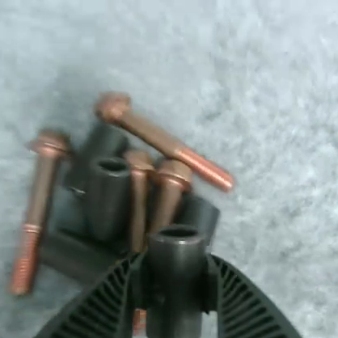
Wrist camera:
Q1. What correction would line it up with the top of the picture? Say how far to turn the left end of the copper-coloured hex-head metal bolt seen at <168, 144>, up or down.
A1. Turn it down by 33 degrees.

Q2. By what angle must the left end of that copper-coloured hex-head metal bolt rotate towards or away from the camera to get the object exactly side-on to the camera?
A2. Turn it towards the camera by 15 degrees.

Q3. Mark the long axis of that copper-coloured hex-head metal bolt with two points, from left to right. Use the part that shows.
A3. <99, 100> and <232, 186>

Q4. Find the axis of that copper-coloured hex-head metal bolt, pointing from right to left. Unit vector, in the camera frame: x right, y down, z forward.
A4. [-0.82, -0.53, 0.21]

